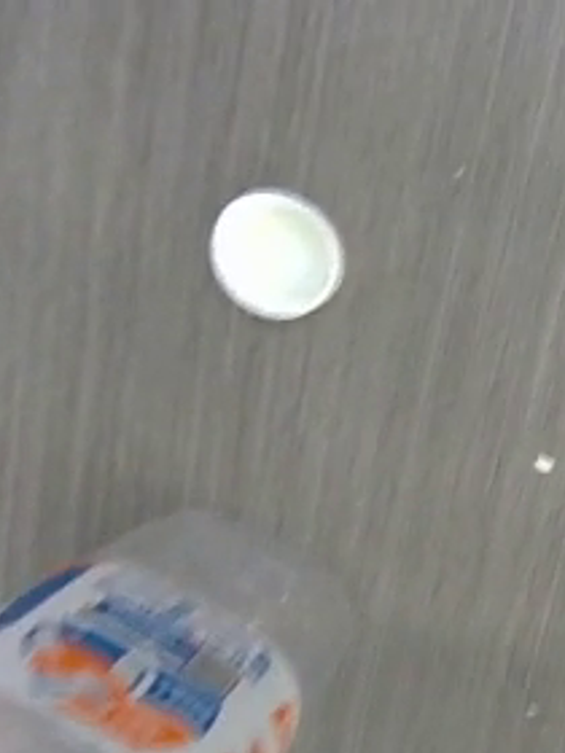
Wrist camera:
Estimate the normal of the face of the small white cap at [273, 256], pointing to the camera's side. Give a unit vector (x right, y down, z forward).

x=-0.23, y=0.12, z=-0.96

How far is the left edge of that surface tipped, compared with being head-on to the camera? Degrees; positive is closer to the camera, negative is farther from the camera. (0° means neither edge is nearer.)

-14

